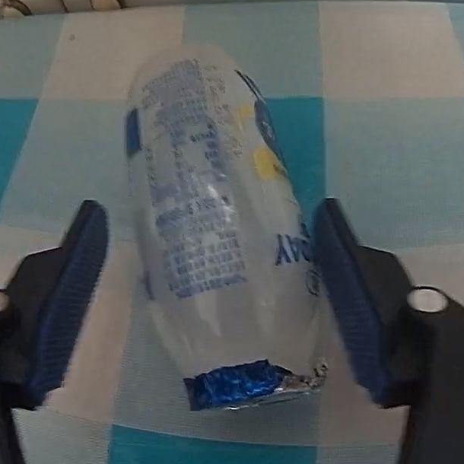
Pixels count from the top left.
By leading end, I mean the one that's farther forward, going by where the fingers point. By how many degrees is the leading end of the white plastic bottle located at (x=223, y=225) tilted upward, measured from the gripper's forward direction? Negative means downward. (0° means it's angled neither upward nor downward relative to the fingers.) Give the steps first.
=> Ends: upper (x=189, y=44); lower (x=259, y=403)
Axis, lower to upper (right, down, forward): [-0.19, -0.94, 0.29]
Fingers: [-0.03, -0.53, 0.85]
Result: 41
